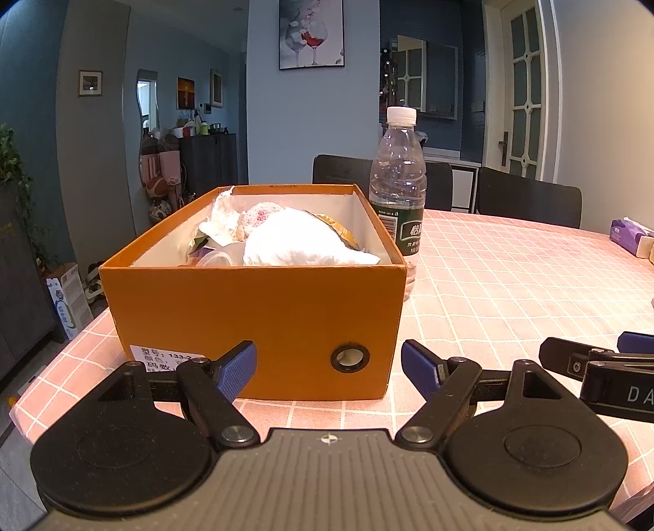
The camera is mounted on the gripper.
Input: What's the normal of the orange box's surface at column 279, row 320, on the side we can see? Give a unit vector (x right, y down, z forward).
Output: (0.04, 0.42, -0.90)
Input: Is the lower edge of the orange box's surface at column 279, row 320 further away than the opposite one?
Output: Yes
